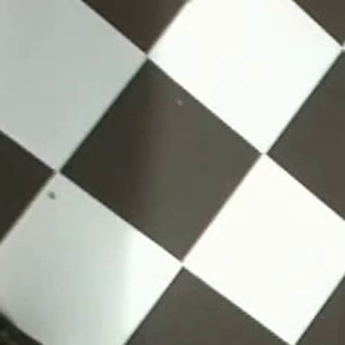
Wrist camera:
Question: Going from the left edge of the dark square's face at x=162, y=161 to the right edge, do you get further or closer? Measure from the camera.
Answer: Further

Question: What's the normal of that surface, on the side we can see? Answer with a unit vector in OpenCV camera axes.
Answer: [0.20, -0.05, -0.98]

